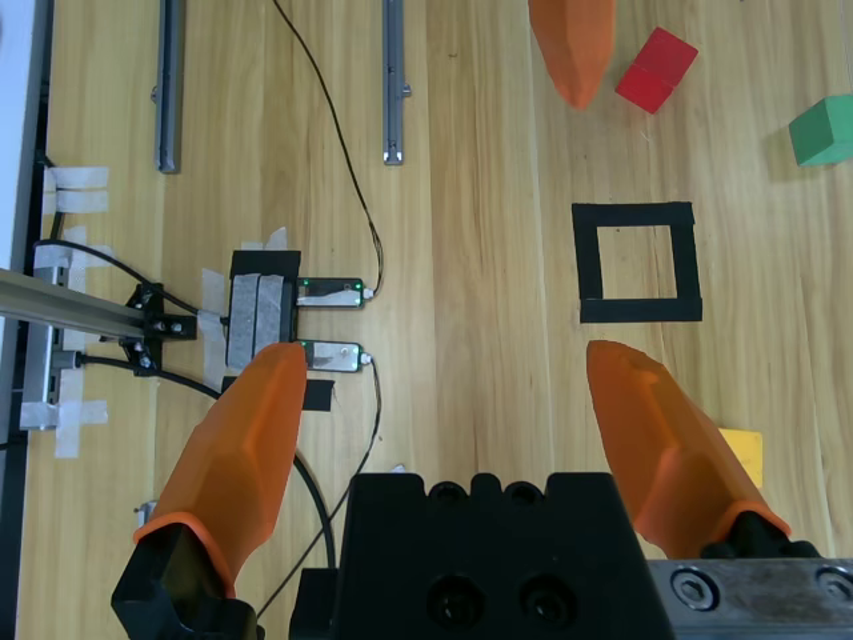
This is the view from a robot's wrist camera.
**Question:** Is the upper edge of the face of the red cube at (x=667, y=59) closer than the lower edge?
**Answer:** Nope

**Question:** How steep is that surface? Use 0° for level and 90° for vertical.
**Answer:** 1 degree

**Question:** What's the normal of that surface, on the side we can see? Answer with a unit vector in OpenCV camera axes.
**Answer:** x=-0.01, y=-0.13, z=-0.99

